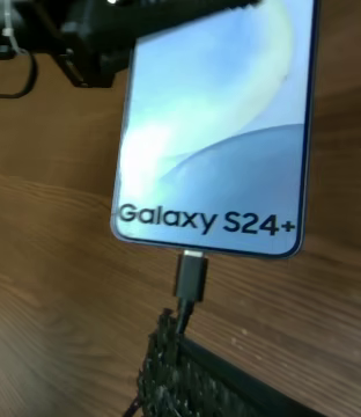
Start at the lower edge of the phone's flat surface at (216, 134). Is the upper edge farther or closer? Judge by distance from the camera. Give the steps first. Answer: Normal (right, down, forward): x=-0.11, y=-0.18, z=-0.98
Result: farther
